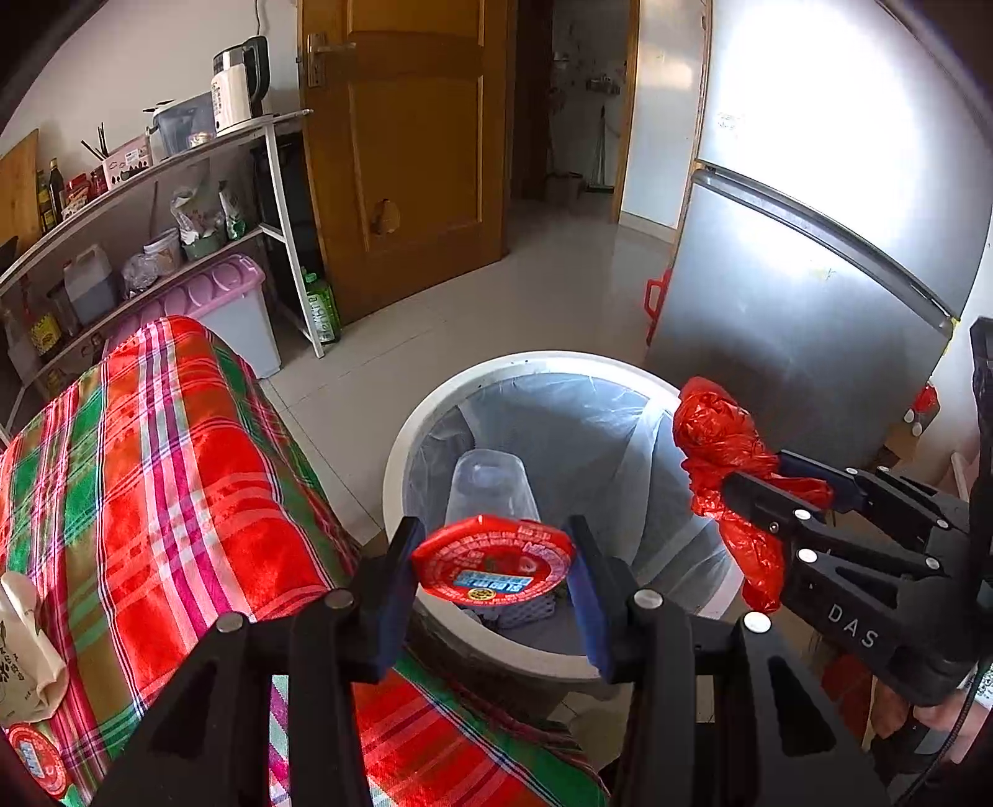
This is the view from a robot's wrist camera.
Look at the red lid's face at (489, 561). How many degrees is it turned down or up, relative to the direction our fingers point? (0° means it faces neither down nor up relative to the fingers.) down by 15°
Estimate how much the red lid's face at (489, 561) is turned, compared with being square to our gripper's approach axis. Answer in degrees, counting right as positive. 1
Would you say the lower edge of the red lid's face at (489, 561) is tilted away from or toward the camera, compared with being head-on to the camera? away from the camera
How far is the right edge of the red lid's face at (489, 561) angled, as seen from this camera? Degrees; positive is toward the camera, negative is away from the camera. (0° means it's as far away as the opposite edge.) -1
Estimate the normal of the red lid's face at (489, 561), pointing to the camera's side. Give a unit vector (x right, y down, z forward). (0.03, 0.45, -0.89)
